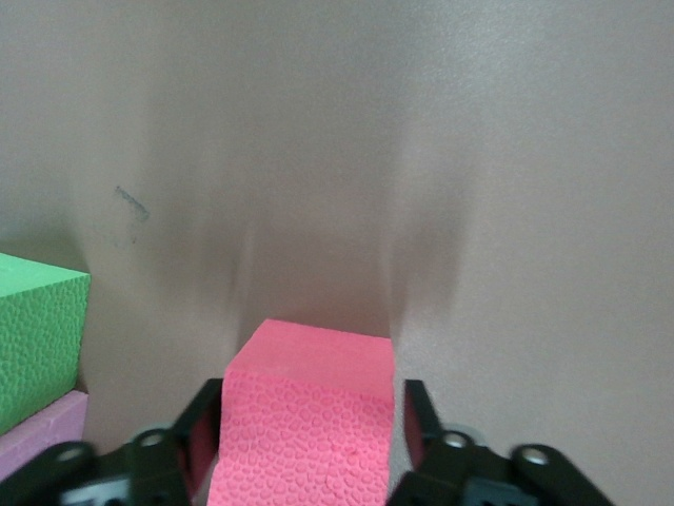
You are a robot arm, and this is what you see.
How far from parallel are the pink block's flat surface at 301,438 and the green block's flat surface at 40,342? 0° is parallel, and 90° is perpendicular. 89 degrees
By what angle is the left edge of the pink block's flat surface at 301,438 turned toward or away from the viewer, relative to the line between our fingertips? Away from the viewer by 2 degrees
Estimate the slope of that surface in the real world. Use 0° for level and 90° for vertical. 10 degrees
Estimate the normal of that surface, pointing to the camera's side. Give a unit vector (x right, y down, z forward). x=-0.04, y=-0.06, z=-1.00
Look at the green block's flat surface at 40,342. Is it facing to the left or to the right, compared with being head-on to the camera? To the right
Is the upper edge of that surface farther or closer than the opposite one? Closer
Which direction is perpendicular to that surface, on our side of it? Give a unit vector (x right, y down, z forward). x=0.98, y=0.20, z=-0.03
